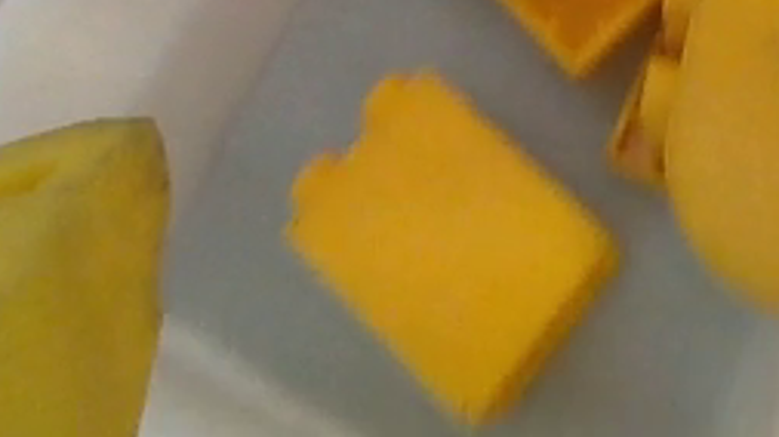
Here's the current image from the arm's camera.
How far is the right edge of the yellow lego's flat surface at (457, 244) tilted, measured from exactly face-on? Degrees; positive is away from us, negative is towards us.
-13
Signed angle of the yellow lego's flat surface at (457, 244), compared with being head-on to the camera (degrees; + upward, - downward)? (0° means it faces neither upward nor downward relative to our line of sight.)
2
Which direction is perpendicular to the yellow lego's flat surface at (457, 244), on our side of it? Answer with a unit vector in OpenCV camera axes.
x=-0.27, y=-0.06, z=-0.96
